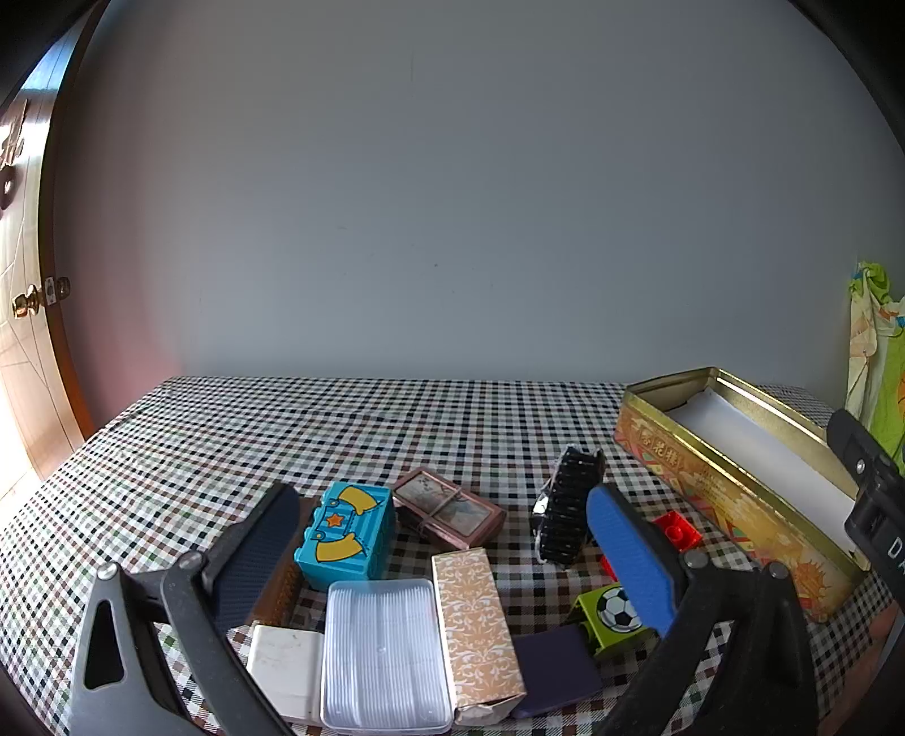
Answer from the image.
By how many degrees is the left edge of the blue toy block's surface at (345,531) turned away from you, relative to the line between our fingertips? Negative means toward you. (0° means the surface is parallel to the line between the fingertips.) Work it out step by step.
Normal (right, down, forward): x=-0.01, y=-0.91, z=-0.41
Line between the fingertips: x=1.00, y=0.01, z=0.04
Result: 2
